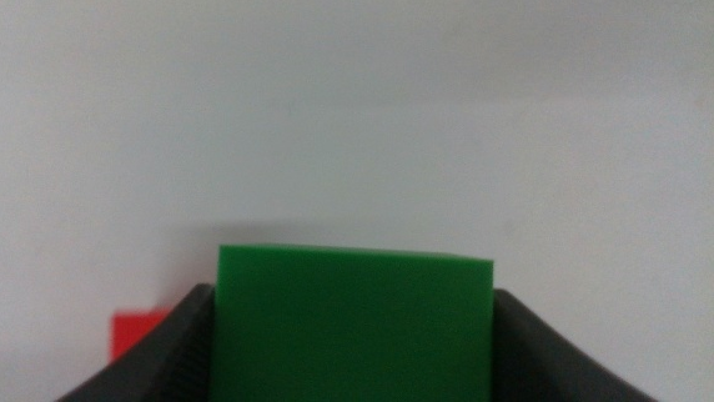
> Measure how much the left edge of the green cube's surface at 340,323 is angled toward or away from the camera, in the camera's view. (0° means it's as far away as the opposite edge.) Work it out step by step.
Normal (right, down, forward): (0.07, -0.16, -0.99)
Result: 2° toward
